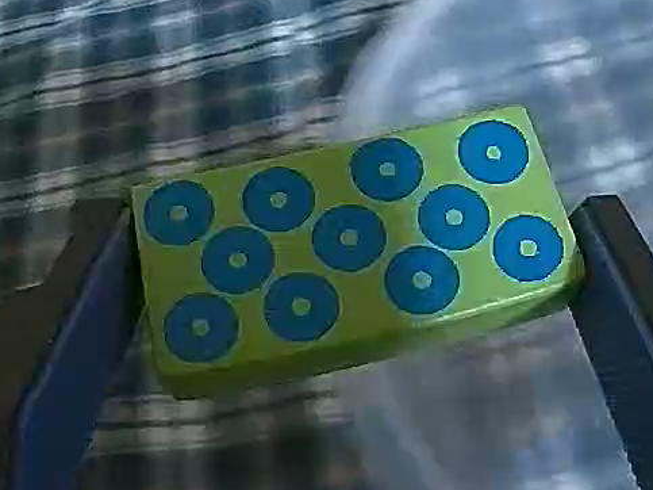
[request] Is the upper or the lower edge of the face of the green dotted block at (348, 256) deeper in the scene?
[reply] The upper edge.
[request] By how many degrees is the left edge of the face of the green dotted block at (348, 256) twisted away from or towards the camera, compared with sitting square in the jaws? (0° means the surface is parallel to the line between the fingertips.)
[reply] 2 degrees away from the camera.
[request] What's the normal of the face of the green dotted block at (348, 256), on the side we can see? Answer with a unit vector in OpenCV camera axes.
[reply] [-0.06, -0.37, -0.93]
